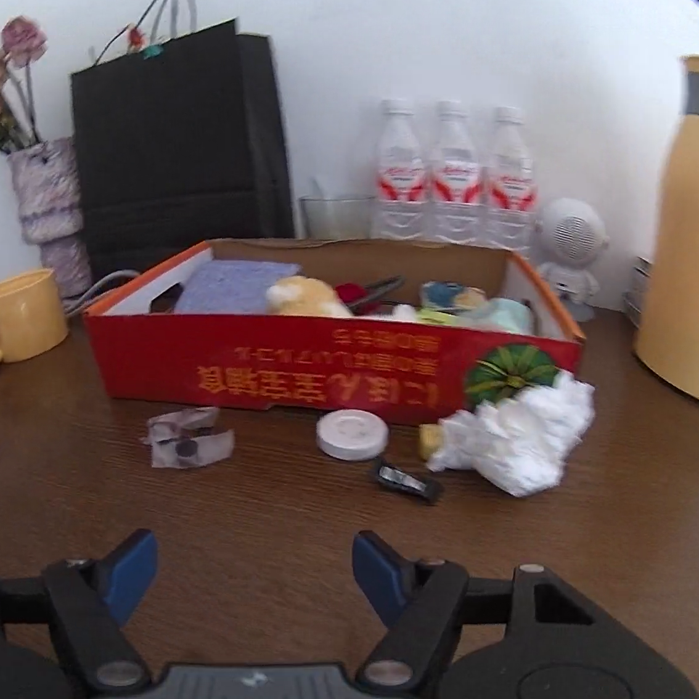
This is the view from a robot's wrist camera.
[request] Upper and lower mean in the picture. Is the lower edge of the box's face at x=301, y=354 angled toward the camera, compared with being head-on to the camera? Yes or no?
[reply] no
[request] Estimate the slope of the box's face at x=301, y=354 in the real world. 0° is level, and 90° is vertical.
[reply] 88°
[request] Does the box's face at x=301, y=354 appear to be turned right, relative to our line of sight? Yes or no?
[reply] no
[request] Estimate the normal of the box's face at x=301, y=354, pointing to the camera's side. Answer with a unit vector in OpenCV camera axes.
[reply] x=-0.15, y=0.46, z=-0.87
